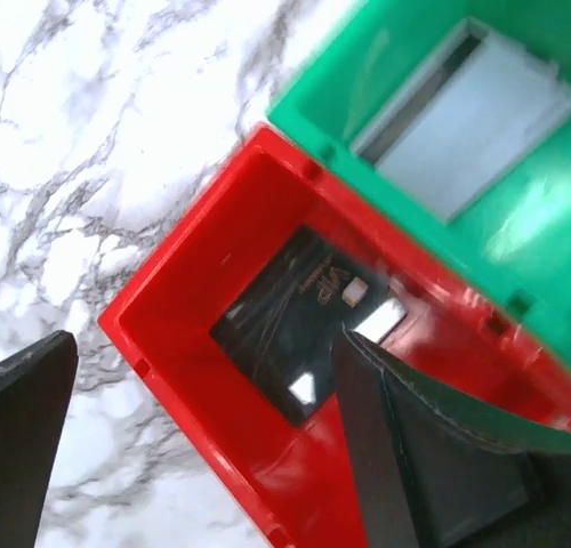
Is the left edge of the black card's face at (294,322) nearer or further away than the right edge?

Further away.

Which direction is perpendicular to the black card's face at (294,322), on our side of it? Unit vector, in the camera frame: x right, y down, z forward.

(-0.23, -0.13, -0.96)

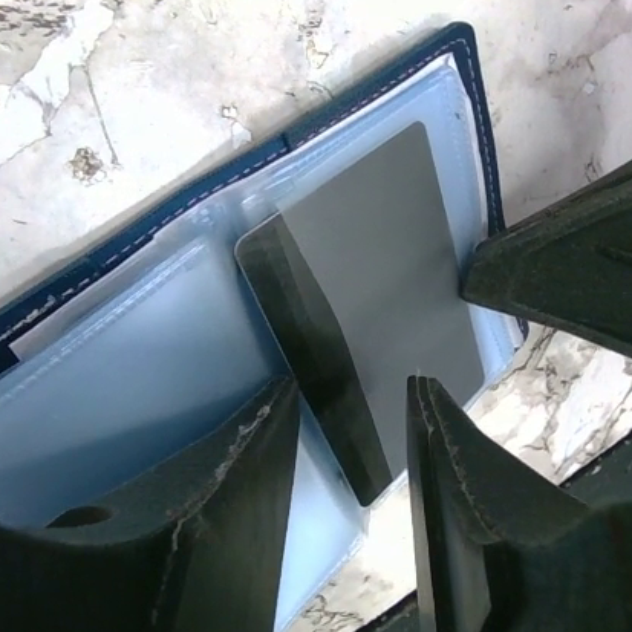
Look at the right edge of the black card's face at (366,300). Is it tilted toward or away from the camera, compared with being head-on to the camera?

Away.

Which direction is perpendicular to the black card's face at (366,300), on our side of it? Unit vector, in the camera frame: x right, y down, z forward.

(0.58, 0.24, -0.78)

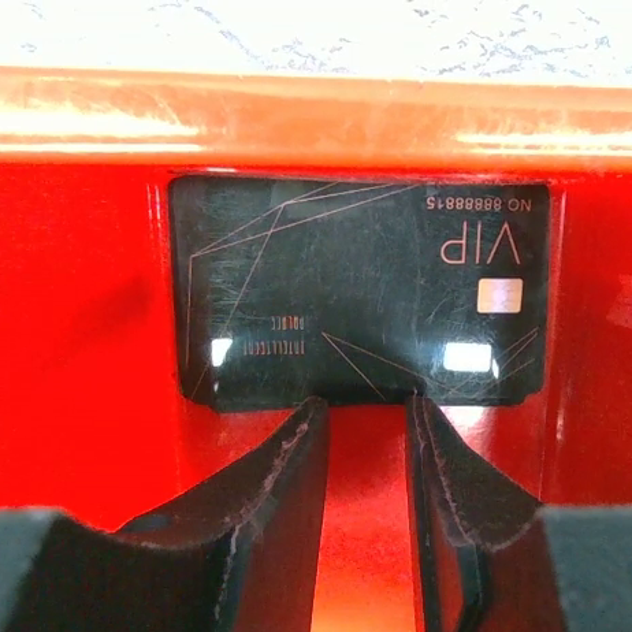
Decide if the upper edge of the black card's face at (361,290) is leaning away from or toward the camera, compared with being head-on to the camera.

Toward.

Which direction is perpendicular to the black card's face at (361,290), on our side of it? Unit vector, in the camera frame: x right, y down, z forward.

(-0.06, 0.24, -0.97)

